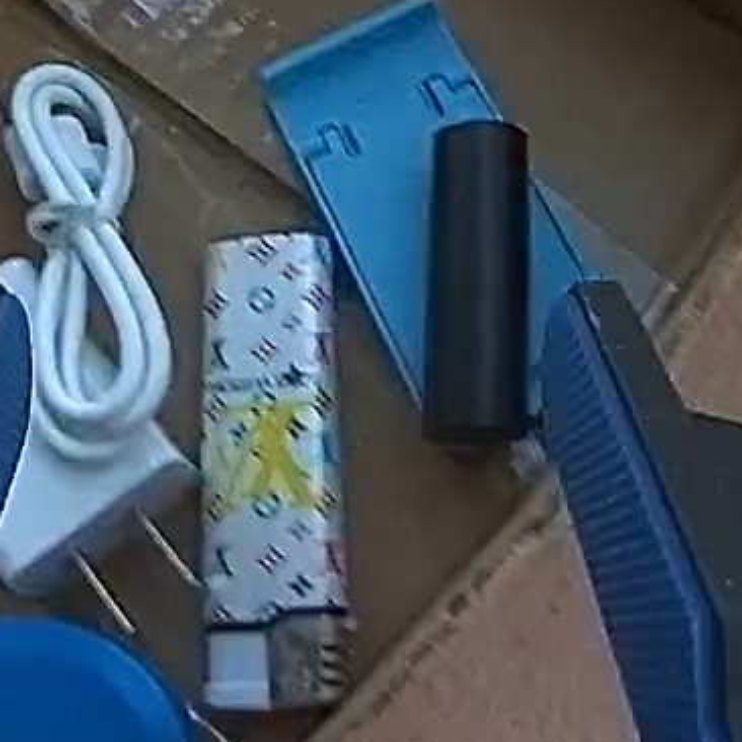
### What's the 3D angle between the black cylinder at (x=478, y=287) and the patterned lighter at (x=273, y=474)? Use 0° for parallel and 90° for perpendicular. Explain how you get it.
Ends: lower (x=472, y=455); upper (x=481, y=118)
Axis, upper to lower (right, down, forward): (-0.05, 0.99, -0.15)
Other ends: upper (x=267, y=233); lower (x=278, y=714)
Other axis, lower to upper: (-0.05, -0.97, 0.24)
Result: 8 degrees

